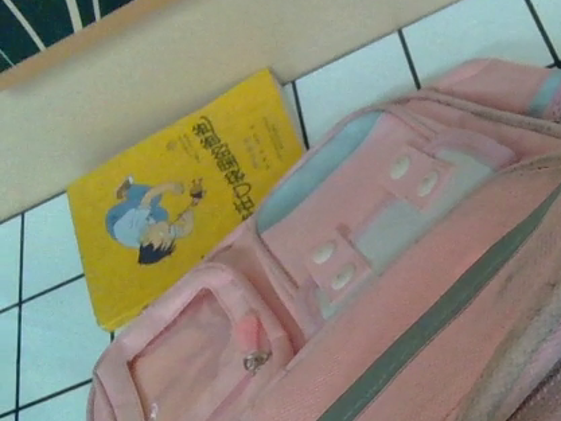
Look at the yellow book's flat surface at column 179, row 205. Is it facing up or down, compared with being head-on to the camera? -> Up
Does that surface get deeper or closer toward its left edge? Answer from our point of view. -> Deeper
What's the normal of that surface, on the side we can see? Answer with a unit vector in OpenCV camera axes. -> x=-0.49, y=-0.39, z=-0.78
